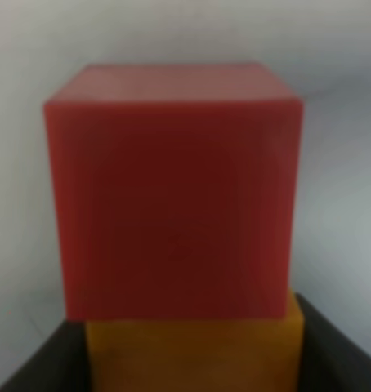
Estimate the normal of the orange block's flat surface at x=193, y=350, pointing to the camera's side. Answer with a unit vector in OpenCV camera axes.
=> [0.07, 0.33, -0.94]
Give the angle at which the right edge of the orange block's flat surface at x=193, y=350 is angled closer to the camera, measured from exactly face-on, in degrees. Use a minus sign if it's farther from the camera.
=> -6
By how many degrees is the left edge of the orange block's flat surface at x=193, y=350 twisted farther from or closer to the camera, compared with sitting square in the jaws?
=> closer by 2 degrees
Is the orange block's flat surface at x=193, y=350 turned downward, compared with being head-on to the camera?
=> yes
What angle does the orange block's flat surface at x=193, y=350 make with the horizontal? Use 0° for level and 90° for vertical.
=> 4 degrees
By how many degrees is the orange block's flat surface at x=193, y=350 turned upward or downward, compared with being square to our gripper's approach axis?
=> up by 3 degrees
